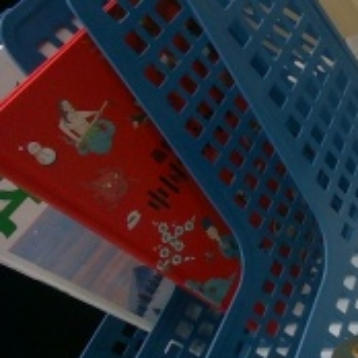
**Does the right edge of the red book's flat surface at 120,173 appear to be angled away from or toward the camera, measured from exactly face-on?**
Away from the camera.

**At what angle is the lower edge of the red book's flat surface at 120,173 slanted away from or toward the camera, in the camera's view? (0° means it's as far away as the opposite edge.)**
4 degrees toward the camera.

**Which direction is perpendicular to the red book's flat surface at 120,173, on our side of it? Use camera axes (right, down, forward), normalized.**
(0.54, -0.06, -0.84)

